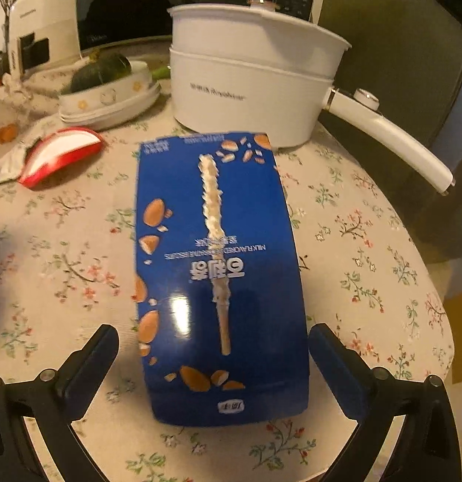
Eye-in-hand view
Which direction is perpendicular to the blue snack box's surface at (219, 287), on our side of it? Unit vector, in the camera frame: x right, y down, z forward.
[0.04, -0.30, -0.95]
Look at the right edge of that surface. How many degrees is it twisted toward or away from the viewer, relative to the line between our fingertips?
2° toward
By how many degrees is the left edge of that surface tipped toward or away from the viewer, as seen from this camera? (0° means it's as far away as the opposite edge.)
0°
